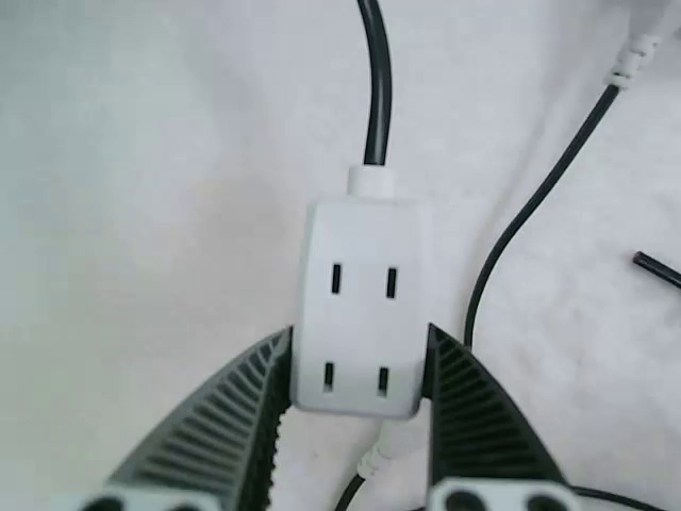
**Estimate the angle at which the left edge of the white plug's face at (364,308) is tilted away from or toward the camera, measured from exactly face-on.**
Away by 2 degrees.

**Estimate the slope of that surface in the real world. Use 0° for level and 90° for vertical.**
11 degrees.

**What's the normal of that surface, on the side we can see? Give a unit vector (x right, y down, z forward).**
[-0.08, -0.09, -0.99]

